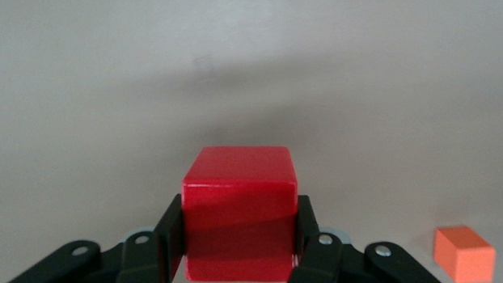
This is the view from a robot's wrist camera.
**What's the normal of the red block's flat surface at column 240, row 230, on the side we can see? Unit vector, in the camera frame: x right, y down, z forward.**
[-0.07, 0.25, -0.97]

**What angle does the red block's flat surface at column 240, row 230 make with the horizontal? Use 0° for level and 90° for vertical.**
8°

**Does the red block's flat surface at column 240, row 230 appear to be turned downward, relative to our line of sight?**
yes

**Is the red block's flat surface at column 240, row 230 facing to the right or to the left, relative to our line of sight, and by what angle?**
6° left

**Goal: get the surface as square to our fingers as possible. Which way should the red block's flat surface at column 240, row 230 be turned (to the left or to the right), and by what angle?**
turn it 2° right

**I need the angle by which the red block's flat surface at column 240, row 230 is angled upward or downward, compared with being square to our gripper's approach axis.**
0°

